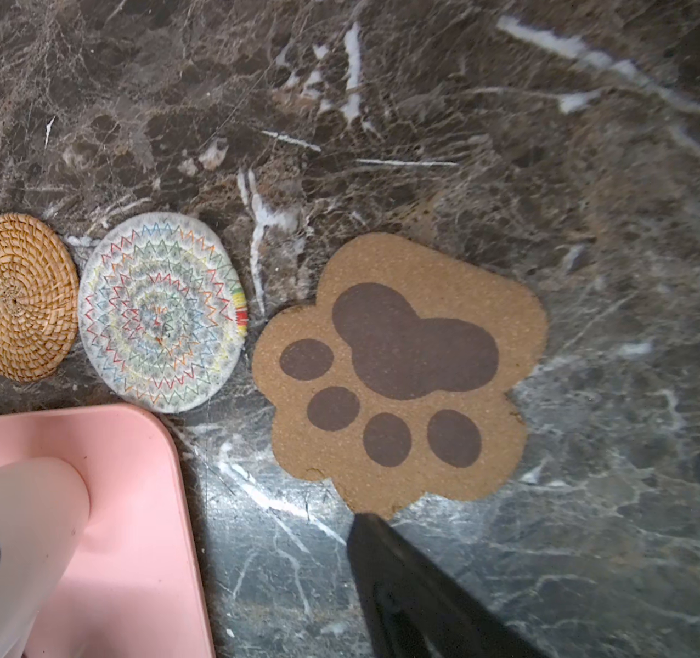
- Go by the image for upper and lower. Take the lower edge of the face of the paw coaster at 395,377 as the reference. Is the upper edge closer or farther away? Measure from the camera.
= closer
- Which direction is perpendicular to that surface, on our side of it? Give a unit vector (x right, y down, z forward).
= (0.07, 0.13, -0.99)
